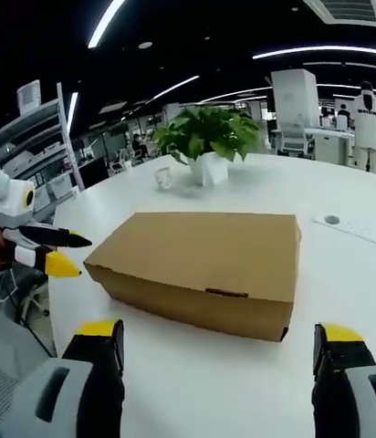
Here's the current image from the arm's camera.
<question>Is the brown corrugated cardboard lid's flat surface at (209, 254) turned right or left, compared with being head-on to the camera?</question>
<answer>Left</answer>
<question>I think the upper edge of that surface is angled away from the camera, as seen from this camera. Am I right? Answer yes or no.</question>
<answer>Yes</answer>
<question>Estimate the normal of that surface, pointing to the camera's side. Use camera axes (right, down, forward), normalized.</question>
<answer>x=-0.23, y=-0.87, z=-0.44</answer>
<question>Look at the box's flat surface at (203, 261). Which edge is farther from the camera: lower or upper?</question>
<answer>Upper</answer>
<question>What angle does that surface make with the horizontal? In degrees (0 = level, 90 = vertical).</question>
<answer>1 degree</answer>
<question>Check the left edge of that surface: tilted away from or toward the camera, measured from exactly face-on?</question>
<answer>Away</answer>
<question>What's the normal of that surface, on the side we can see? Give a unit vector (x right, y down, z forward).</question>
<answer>x=-0.23, y=-0.87, z=-0.44</answer>
